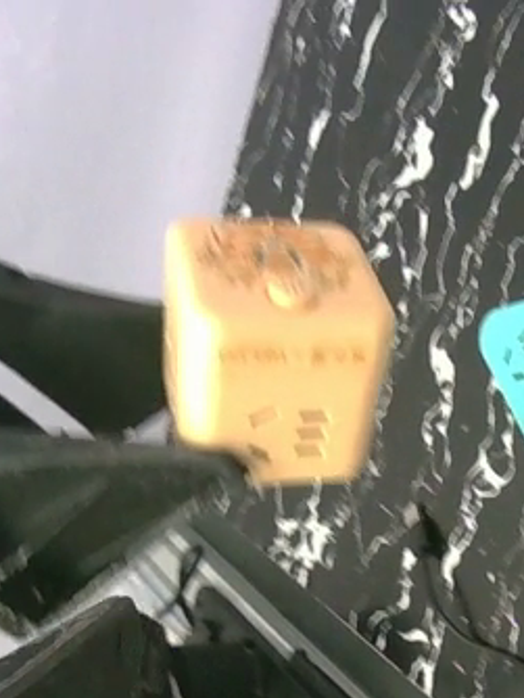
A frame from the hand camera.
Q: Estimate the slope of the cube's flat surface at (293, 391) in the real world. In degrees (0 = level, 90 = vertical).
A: 79 degrees
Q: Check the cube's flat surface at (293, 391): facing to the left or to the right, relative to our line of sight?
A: Right
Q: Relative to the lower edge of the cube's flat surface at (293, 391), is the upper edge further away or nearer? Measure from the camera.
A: Nearer
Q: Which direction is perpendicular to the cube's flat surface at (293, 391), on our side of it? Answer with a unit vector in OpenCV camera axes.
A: [0.15, 0.55, -0.82]
